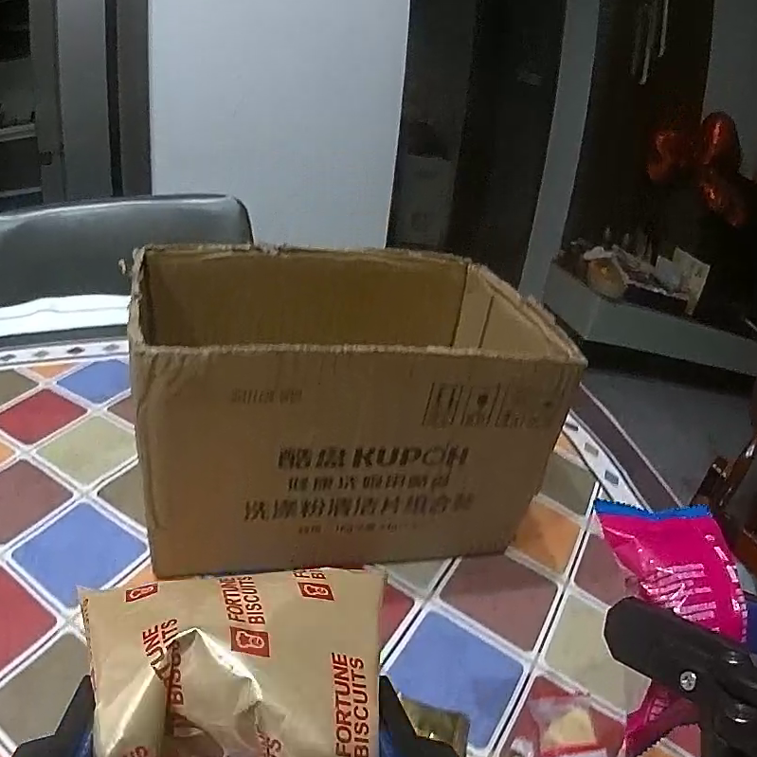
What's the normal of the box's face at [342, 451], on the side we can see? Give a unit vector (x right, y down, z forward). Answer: (0.28, 0.53, -0.80)
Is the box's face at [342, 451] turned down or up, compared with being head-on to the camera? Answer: Down.
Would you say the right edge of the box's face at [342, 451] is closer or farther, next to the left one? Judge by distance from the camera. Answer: Farther.
